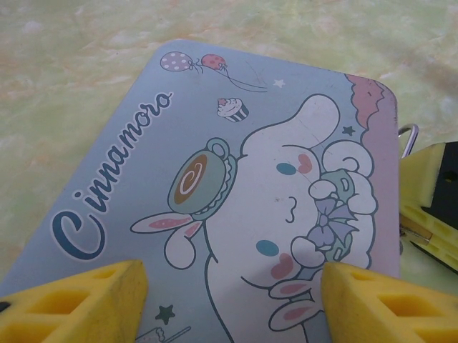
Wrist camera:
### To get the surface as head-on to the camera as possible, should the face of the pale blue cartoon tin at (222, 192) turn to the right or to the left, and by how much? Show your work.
Normal (right, down, forward): x=0.03, y=-0.49, z=-0.87
Result: Turn it left by 1 degree

